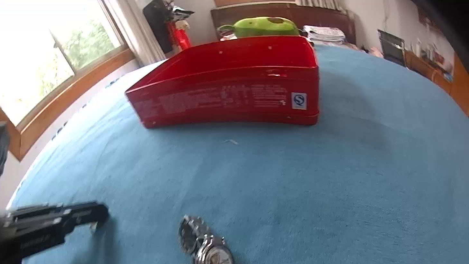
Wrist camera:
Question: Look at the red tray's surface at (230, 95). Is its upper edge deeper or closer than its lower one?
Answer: closer

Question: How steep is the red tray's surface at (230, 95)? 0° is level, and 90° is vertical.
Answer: 88°

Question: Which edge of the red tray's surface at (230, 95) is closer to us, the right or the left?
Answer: right

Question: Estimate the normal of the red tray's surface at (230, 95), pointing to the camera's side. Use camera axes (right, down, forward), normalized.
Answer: (-0.25, 0.57, -0.78)

